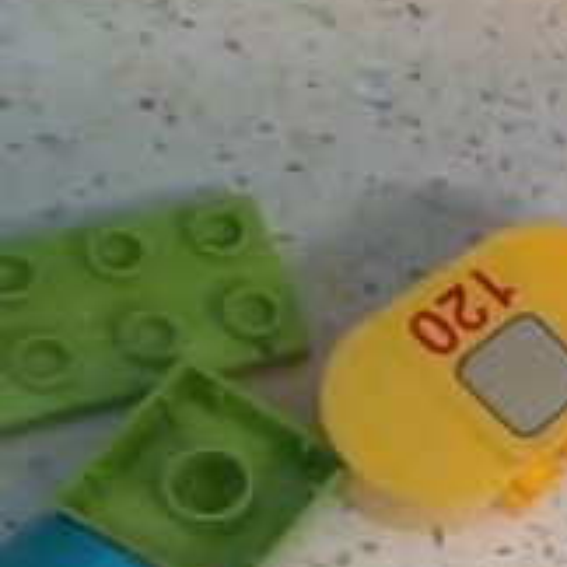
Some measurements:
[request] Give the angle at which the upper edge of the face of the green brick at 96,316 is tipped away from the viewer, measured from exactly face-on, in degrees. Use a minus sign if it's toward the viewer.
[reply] 17
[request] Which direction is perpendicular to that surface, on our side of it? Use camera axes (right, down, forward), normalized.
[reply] (0.03, -0.31, -0.95)
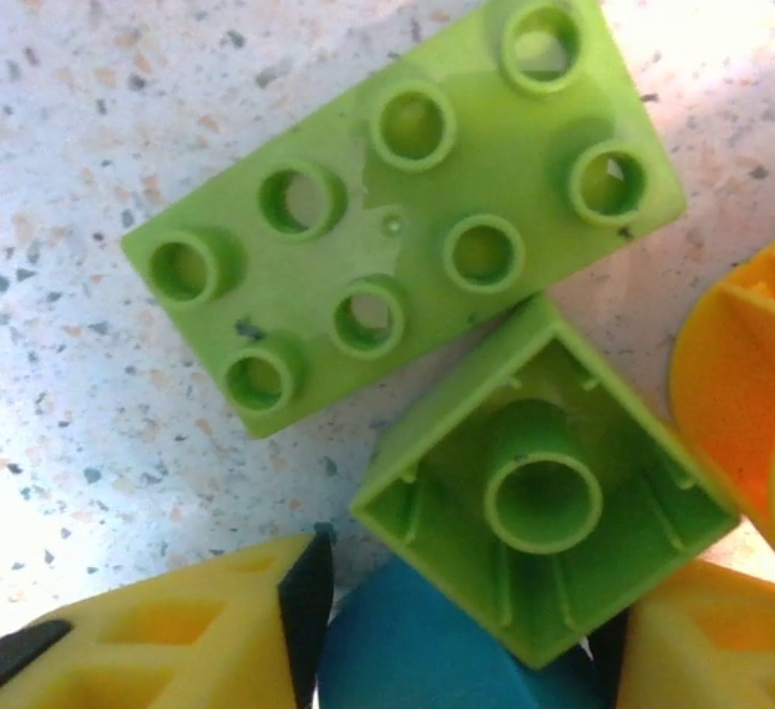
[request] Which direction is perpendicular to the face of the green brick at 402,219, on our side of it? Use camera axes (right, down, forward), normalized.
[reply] (-0.13, 0.27, -0.95)
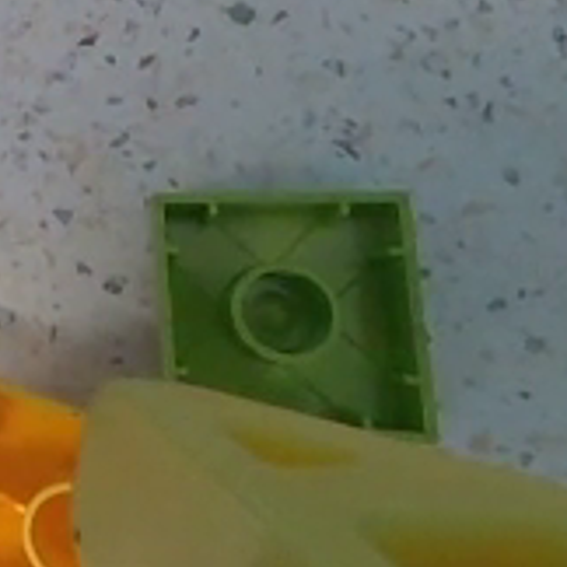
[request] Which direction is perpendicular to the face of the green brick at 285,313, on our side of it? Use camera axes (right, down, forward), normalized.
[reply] (0.13, -0.03, -0.99)
